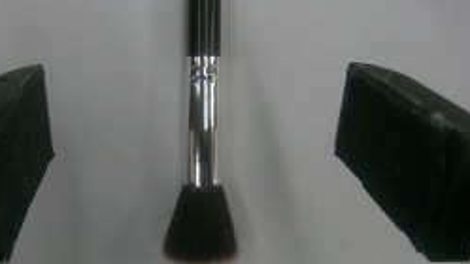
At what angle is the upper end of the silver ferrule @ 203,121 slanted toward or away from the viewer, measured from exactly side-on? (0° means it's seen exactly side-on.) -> 2° away from the viewer
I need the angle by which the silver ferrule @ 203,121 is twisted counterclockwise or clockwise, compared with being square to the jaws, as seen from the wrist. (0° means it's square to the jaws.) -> 2° clockwise
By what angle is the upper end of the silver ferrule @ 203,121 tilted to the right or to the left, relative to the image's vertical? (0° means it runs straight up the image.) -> 1° to the right
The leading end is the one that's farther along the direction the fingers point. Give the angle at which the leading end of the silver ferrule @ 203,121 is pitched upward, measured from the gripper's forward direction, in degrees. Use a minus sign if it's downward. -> 67
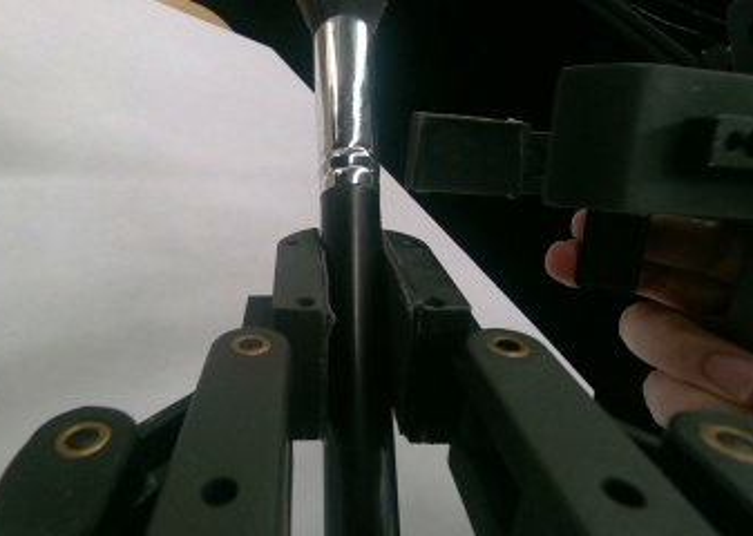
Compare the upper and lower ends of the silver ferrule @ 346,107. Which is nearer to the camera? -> the lower end
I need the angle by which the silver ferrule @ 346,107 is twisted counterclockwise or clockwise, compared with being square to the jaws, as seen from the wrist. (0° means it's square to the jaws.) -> 0°
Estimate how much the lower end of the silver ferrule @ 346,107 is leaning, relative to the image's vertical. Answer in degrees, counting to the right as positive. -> 3
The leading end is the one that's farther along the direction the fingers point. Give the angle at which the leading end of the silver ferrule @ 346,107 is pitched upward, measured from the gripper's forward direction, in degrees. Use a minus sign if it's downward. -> 52
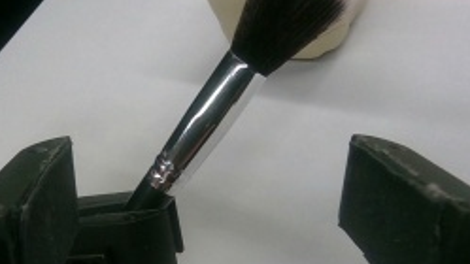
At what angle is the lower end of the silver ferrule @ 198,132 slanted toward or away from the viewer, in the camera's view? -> 11° away from the viewer
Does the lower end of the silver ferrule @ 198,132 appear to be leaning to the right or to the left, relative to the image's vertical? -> to the left
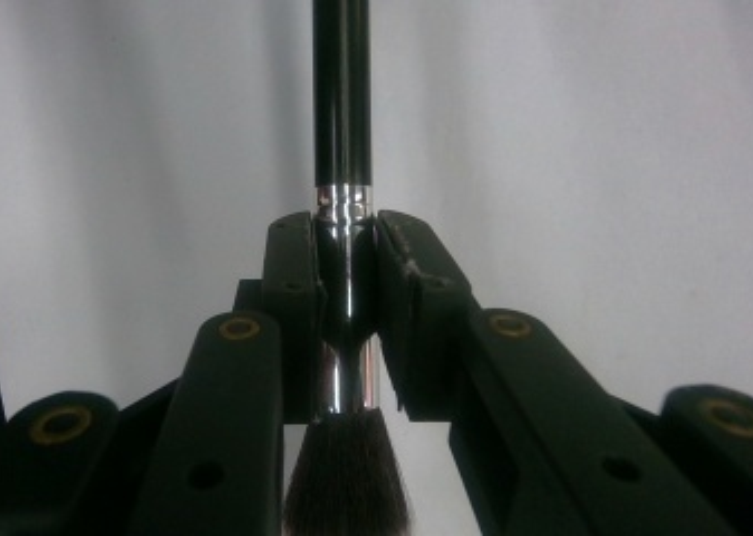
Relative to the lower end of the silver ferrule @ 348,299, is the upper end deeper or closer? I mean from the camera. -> closer
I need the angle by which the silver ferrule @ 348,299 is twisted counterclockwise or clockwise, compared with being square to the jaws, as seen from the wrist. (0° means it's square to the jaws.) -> 1° counterclockwise
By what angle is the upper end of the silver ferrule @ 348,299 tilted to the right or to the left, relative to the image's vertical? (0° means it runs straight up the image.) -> 1° to the left
